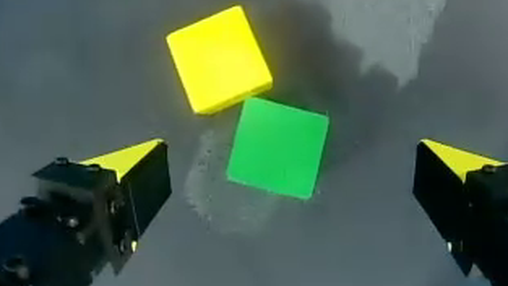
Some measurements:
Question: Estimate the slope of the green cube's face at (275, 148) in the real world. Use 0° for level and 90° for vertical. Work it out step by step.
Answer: Normal (right, down, forward): x=0.00, y=-0.01, z=-1.00
Up: x=-0.06, y=0.04, z=-1.00
Result: 4°

